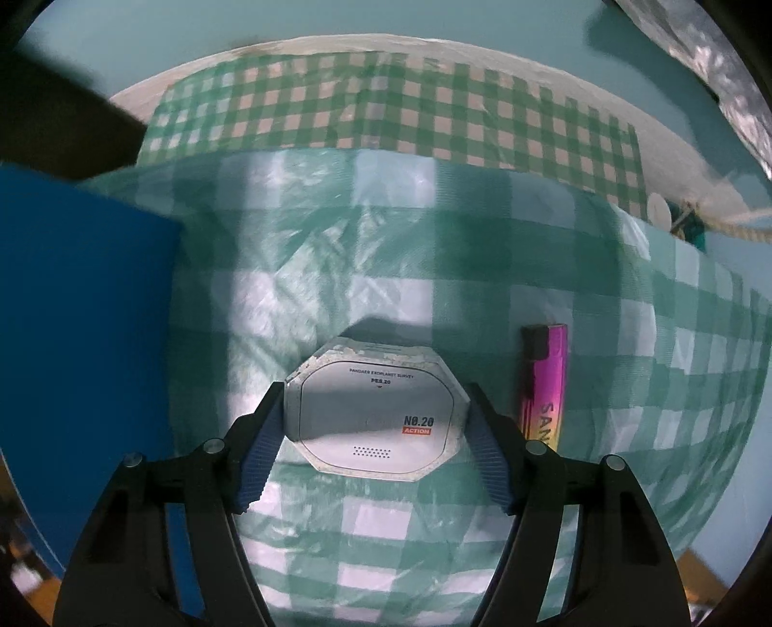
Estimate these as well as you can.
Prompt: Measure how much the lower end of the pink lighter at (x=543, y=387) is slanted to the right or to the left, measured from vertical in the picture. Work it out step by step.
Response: Ends: lower (x=535, y=449); upper (x=546, y=324)
Result: 5° left

